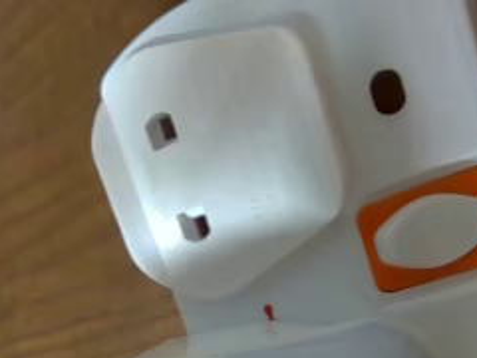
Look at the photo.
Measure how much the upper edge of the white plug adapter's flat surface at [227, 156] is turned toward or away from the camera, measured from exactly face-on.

6° toward

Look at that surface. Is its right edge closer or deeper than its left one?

closer

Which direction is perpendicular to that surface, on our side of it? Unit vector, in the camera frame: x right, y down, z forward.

x=-0.51, y=0.11, z=-0.86

